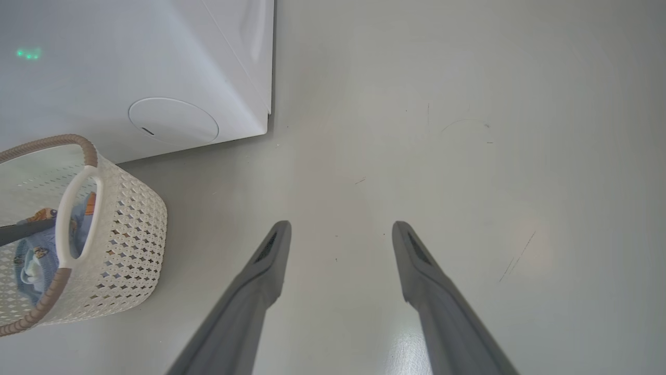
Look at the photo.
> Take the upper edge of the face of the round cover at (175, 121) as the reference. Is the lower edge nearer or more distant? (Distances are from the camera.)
more distant
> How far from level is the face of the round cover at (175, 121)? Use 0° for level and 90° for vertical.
89 deg
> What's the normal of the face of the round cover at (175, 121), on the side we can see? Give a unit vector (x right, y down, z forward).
[0.08, 0.94, -0.33]
